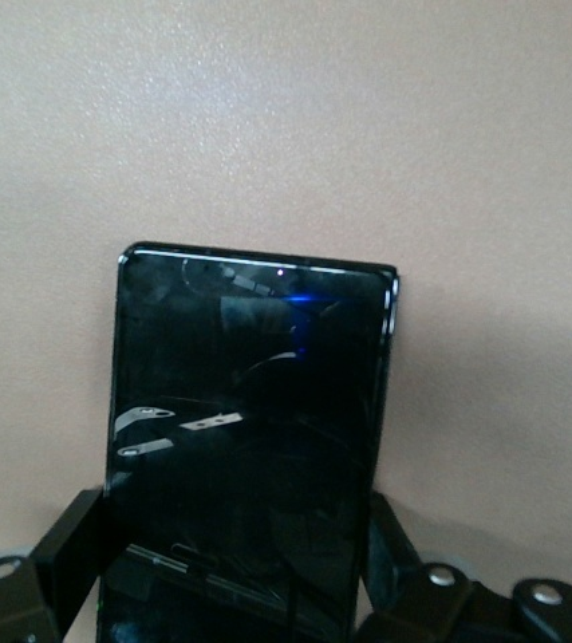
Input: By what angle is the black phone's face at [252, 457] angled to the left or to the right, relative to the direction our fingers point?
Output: 7 degrees left
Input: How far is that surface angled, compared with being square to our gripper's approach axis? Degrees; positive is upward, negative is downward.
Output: 1
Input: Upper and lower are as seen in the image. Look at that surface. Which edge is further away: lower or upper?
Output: Lower
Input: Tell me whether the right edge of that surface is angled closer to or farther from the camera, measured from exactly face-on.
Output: Closer
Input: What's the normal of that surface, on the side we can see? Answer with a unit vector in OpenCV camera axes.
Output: x=-0.08, y=0.10, z=-0.99
